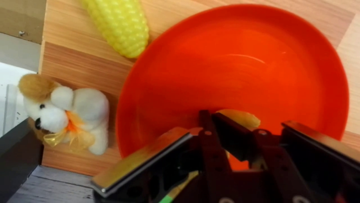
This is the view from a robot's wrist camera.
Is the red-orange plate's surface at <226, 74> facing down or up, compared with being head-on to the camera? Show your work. Normal (right, down, forward): (0.07, 0.32, -0.95)
Result: down
